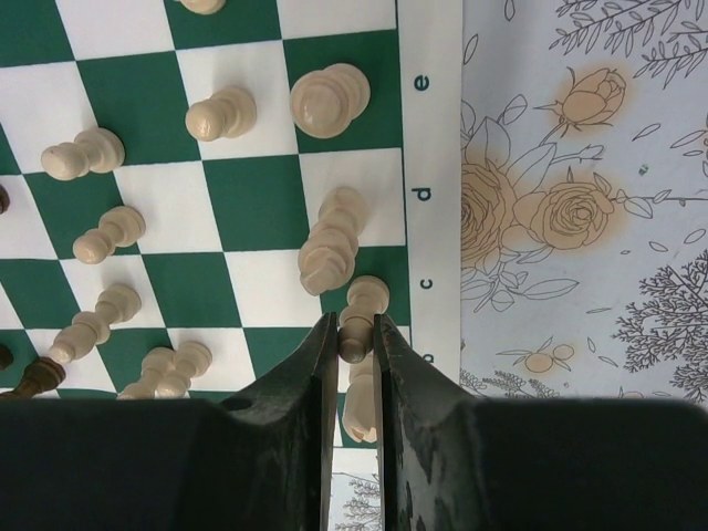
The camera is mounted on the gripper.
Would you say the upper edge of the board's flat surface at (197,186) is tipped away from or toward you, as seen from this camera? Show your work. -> Normal (right, down, forward): x=-0.11, y=0.44, z=-0.89
Result: Toward.
